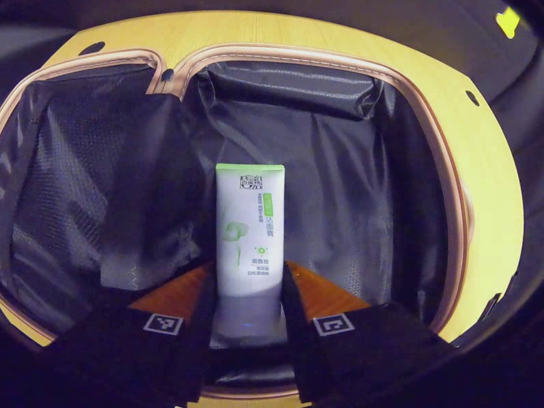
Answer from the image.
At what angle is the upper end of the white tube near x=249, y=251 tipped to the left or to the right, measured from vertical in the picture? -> To the right by 2 degrees.
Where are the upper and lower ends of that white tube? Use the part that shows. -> x=252, y=164 and x=246, y=337
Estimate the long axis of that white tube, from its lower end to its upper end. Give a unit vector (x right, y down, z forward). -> (0.02, -1.00, 0.06)
